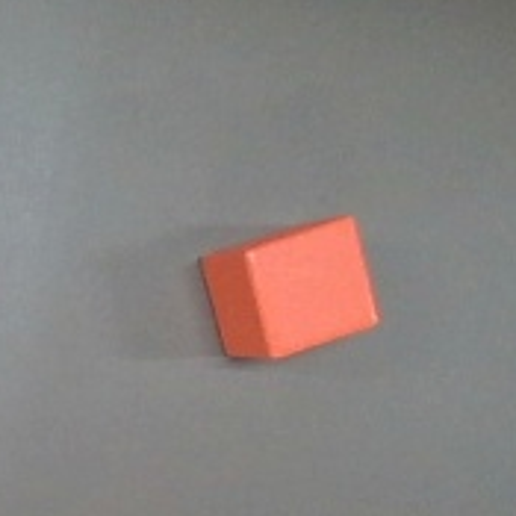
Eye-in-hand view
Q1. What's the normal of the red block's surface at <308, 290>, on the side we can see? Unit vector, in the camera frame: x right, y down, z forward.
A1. [0.46, -0.06, -0.89]

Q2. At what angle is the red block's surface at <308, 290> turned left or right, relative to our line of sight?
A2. 29° right

